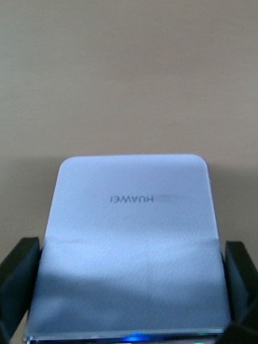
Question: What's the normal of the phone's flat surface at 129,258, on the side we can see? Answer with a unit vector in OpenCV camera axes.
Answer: (-0.07, -0.58, -0.81)

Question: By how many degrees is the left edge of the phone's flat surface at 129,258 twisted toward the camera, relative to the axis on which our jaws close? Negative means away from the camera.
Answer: 0

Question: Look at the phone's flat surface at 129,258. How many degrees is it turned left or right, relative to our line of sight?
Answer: left by 5°

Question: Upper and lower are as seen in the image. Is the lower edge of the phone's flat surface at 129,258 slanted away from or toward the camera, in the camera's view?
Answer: toward the camera

